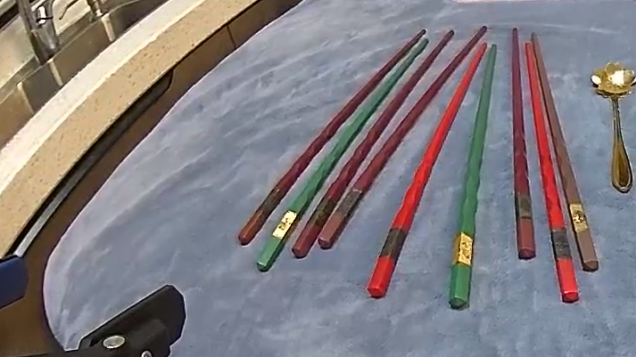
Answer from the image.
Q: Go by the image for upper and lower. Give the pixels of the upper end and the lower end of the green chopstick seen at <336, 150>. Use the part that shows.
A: <426, 39> and <258, 268>
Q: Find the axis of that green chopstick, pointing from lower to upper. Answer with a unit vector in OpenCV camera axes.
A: (0.49, -0.66, 0.58)
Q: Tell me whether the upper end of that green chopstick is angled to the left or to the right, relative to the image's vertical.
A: right
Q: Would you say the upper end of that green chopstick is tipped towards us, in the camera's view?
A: no
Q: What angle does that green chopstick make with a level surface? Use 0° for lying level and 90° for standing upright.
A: 0°
